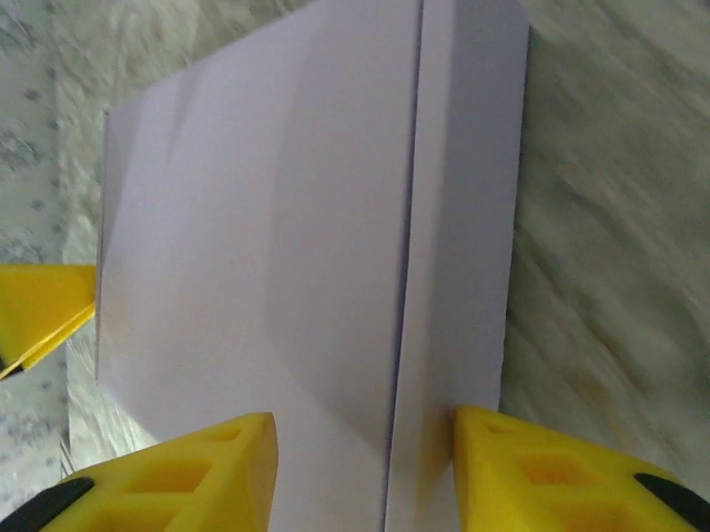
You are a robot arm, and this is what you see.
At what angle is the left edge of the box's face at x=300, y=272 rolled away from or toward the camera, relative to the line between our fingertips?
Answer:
44 degrees away
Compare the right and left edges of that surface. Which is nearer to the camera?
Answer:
Right
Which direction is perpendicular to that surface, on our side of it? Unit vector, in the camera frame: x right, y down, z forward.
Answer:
(-0.70, -0.02, -0.71)
